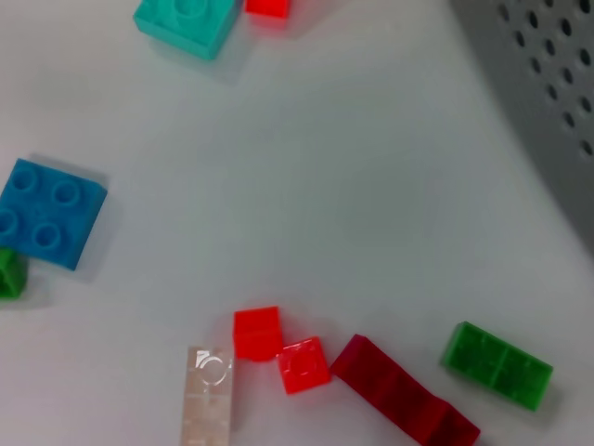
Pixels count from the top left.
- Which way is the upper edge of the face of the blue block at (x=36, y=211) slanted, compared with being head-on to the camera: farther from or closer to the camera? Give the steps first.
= Normal (right, down, forward): x=0.09, y=-0.30, z=-0.95
Result: farther from the camera
